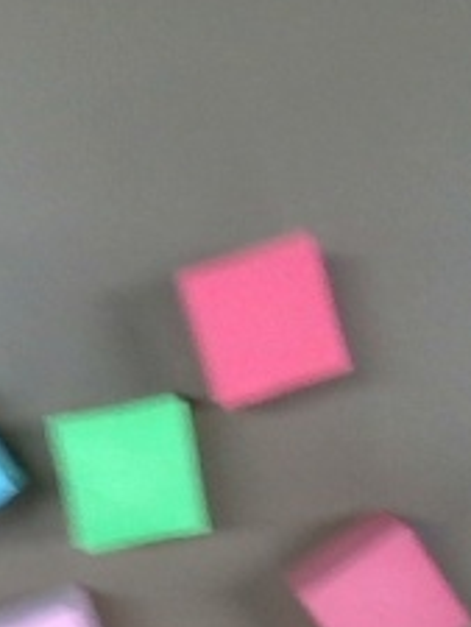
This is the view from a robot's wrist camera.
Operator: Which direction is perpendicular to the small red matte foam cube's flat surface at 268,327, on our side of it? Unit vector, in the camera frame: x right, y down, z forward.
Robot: x=0.09, y=-0.01, z=-1.00
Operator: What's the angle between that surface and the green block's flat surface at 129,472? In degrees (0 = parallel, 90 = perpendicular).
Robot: 3°.
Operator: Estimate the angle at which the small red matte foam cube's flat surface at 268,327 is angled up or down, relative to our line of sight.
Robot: 0°.
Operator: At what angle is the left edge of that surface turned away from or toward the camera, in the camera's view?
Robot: 7° toward.
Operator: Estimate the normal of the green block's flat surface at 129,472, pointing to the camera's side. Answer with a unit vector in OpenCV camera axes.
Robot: x=0.07, y=-0.06, z=-1.00
